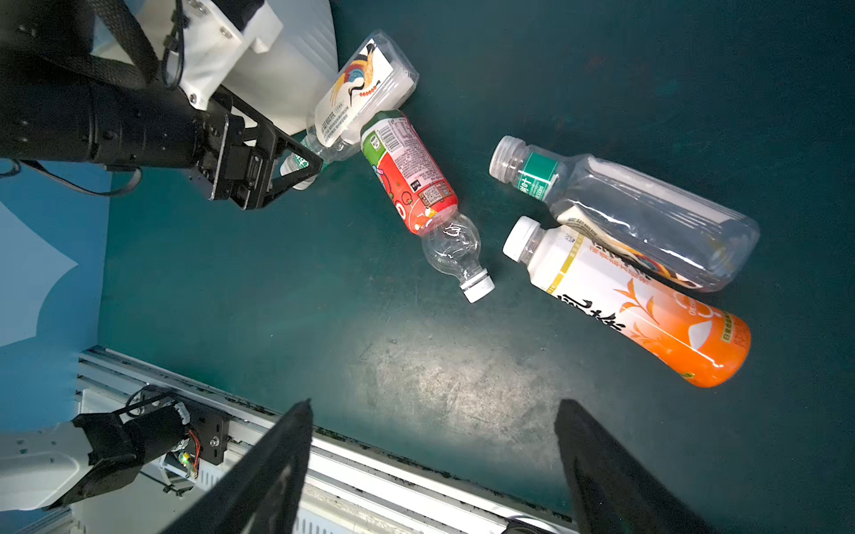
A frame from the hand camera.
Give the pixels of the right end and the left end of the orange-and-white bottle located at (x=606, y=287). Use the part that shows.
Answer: (x=741, y=366) and (x=511, y=232)
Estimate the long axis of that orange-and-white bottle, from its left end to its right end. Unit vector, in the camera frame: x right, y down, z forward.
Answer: x=0.80, y=0.52, z=-0.30
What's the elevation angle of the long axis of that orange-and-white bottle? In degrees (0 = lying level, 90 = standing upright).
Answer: 2 degrees
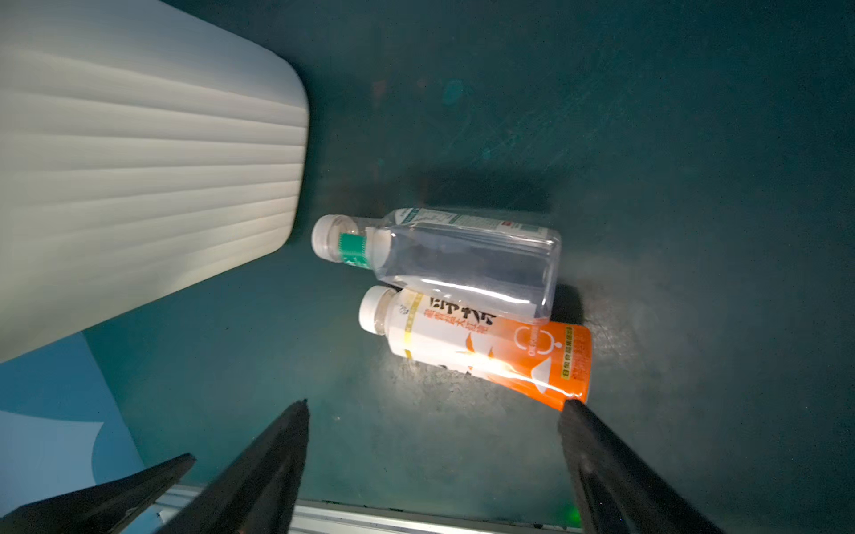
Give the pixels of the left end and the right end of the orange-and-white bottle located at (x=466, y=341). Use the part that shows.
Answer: (x=360, y=306) and (x=589, y=380)
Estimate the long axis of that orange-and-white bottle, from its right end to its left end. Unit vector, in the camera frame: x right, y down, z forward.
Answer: x=-0.92, y=-0.21, z=0.34
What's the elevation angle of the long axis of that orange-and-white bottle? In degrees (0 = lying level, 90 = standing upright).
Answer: 2 degrees
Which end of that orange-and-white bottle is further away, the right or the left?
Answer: left
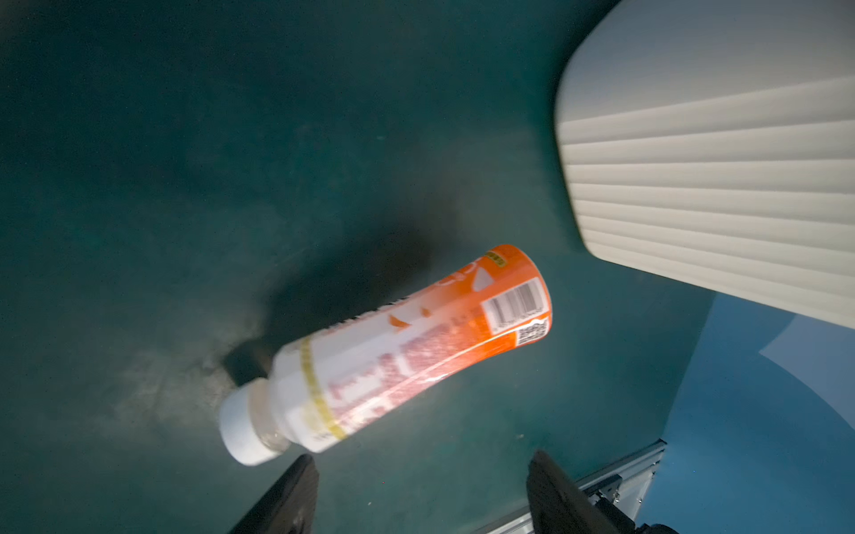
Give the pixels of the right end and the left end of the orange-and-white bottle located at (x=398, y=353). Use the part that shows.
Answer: (x=542, y=279) and (x=224, y=443)
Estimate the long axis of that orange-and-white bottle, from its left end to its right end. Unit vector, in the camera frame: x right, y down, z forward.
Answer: x=0.90, y=-0.41, z=0.14
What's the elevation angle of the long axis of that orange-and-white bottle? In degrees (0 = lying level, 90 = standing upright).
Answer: 13 degrees
